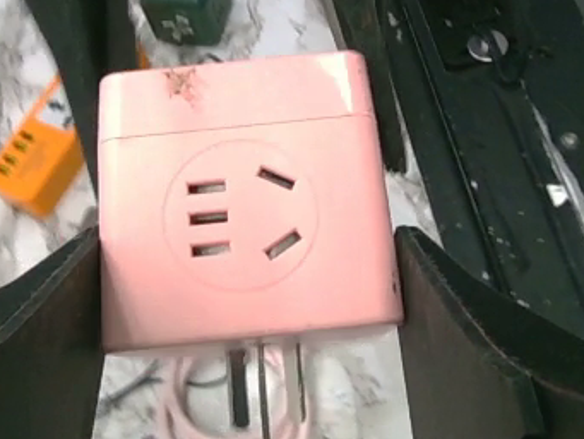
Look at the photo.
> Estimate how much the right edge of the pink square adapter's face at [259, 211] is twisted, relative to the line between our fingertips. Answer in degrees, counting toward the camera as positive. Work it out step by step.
Normal (right, down, forward): [0.00, -0.25, -0.97]
Line between the fingertips: [1.00, 0.00, 0.01]
Result: 0
